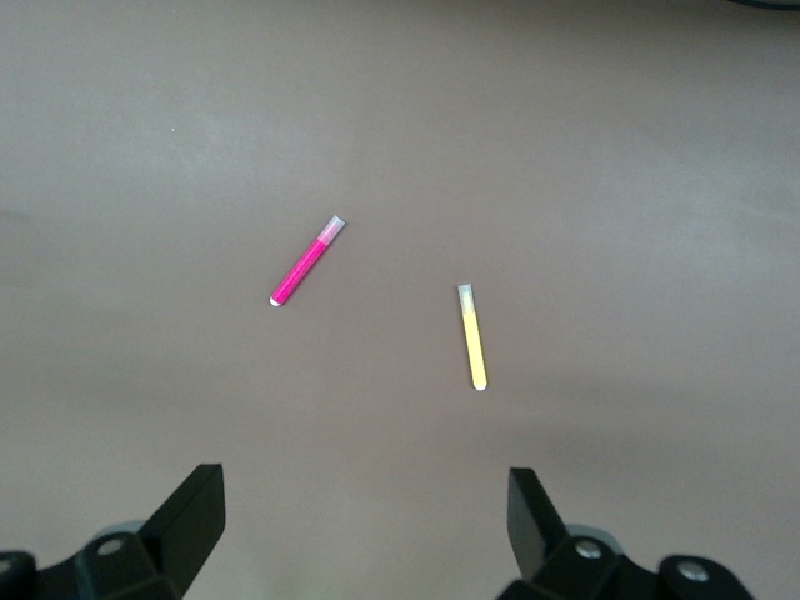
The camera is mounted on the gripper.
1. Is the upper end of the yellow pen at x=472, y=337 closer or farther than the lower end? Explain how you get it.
Ends: upper x=464, y=284; lower x=481, y=390
Axis, lower to upper (right, down, forward): (-0.17, -0.98, -0.11)
Result: closer
